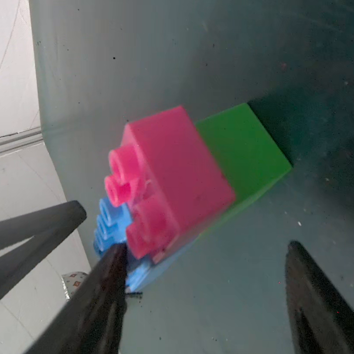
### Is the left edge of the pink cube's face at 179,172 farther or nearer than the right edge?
Nearer.

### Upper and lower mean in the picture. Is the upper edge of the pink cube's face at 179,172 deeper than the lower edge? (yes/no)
Yes.

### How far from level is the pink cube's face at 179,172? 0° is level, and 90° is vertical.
85 degrees.

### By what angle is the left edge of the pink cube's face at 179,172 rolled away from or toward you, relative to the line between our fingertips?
Toward by 15 degrees.

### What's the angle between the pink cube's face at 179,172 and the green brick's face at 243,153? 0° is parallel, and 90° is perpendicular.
2 degrees.

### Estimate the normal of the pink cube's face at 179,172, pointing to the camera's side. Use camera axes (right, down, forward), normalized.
[0.19, -0.37, -0.91]

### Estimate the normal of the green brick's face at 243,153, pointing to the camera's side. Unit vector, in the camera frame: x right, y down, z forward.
[0.17, -0.35, -0.92]

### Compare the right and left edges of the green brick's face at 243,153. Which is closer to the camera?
Left.

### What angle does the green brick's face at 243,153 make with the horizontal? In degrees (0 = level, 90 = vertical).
83 degrees.

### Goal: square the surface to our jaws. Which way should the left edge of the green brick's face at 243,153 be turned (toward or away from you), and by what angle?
Turn it away from me by 14 degrees.

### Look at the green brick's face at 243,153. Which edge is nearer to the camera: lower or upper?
Lower.

